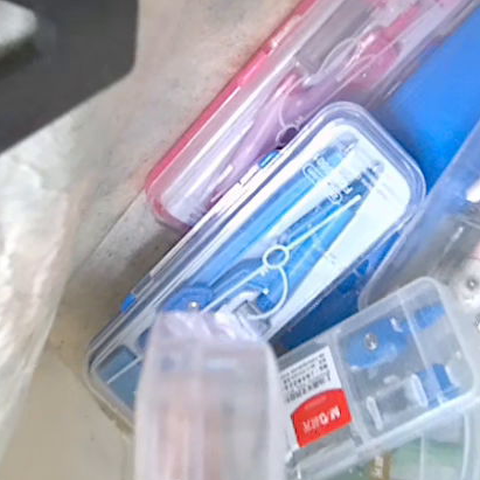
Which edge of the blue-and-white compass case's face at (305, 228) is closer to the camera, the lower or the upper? The upper edge.
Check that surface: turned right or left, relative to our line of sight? Left.
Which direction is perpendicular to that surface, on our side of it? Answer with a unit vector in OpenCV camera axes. x=-0.26, y=0.21, z=-0.94
